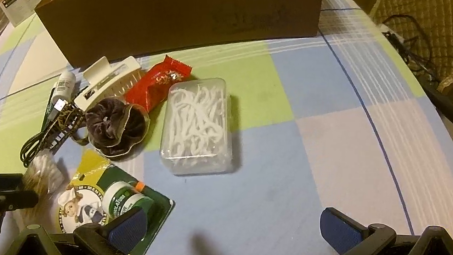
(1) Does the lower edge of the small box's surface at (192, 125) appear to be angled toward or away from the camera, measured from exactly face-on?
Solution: toward the camera
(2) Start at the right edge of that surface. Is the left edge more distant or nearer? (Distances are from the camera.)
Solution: more distant
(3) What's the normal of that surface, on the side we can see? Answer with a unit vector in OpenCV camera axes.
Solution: x=-0.16, y=-0.49, z=-0.86
